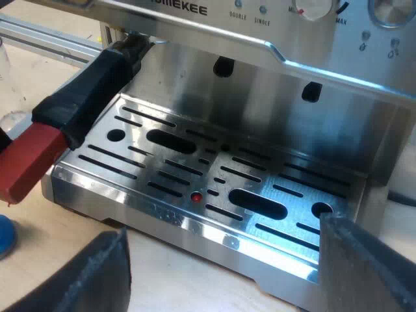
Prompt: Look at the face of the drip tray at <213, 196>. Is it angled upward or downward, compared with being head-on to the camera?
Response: Up

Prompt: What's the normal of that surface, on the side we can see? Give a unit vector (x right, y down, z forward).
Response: (0.00, -0.65, -0.76)

